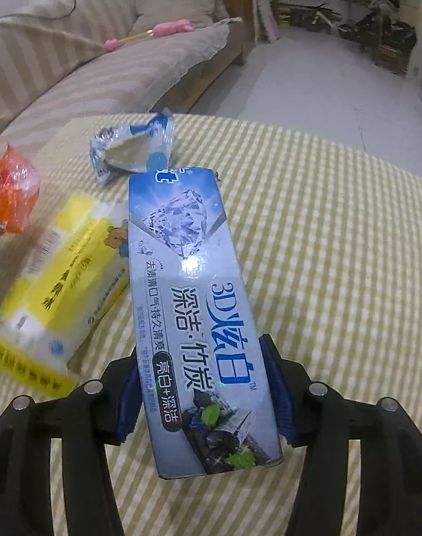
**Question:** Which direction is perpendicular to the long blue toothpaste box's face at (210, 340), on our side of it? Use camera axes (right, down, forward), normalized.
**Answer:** [0.04, -0.45, -0.89]

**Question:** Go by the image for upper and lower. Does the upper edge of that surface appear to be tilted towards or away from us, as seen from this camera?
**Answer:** away from us

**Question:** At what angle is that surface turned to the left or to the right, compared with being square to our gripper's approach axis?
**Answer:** to the right by 1 degree

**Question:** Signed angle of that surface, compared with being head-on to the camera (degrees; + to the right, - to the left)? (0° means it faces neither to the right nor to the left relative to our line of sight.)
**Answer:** 2

